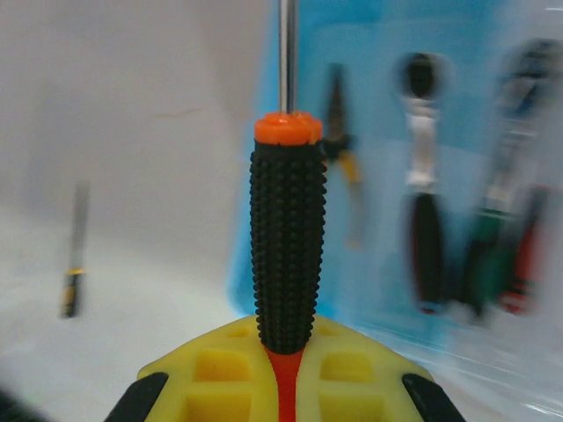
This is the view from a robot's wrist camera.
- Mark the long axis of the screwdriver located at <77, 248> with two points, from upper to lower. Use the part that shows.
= <83, 181> and <71, 317>
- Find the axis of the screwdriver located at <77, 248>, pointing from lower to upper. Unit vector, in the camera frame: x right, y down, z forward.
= x=0.08, y=-1.00, z=0.03
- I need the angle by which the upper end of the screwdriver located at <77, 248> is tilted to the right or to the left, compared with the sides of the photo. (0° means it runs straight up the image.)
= 5 deg to the right
